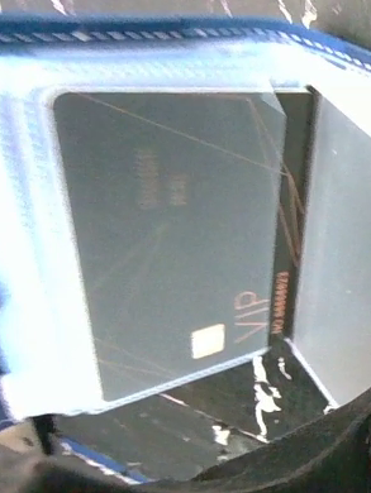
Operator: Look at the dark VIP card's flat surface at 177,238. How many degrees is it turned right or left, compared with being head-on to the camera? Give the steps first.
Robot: Normal (right, down, forward): x=0.41, y=0.48, z=-0.78
Result: right by 27°
